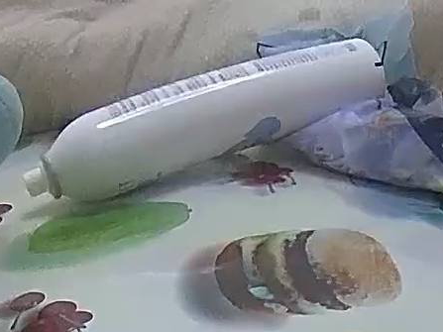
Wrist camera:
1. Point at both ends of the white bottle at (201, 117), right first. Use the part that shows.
(382, 66) and (27, 190)
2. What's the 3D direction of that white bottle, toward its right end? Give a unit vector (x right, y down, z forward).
(0.91, -0.32, 0.26)
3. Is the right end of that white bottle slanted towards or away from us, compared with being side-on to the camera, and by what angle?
16 degrees away from us
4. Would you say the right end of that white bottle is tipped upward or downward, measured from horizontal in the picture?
upward
